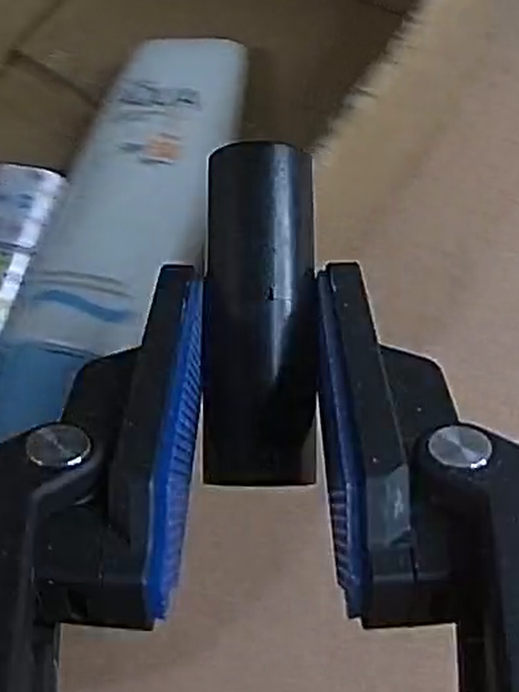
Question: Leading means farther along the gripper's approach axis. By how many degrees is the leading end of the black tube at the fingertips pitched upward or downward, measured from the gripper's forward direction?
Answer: Up by 55°

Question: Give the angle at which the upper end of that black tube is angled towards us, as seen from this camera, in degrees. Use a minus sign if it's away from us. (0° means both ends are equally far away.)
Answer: -4

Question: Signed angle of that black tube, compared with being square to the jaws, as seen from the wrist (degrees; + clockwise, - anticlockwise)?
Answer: -1

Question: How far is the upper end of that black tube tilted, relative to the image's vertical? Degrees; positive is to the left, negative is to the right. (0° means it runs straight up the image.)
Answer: 0

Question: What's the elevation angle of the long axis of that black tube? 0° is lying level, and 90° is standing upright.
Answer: 17°

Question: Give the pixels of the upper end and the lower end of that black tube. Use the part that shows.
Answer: (260, 141) and (263, 487)

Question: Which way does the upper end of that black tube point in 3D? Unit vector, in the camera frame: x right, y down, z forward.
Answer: (-0.01, -1.00, 0.03)

